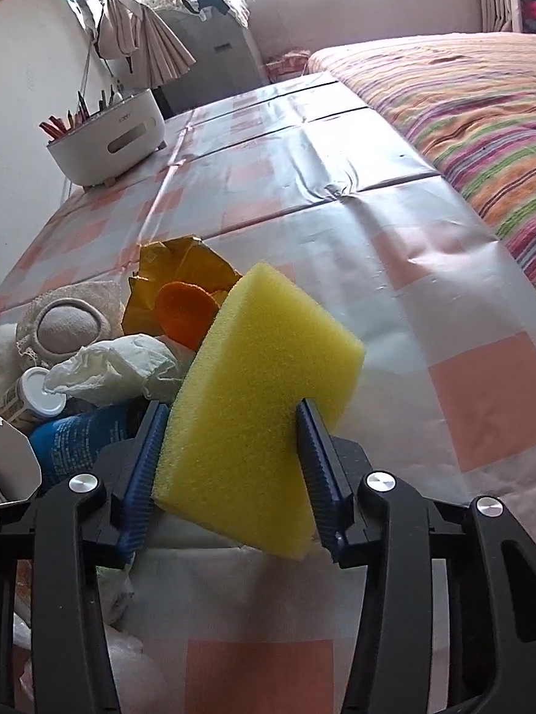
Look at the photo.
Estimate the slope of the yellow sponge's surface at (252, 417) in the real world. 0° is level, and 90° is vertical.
53 degrees

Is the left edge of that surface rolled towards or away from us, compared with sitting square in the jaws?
towards

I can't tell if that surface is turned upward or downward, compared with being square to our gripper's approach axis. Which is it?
up

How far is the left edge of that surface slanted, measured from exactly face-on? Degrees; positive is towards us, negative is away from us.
26

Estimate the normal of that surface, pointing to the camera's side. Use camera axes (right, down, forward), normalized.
(0.47, -0.17, -0.87)

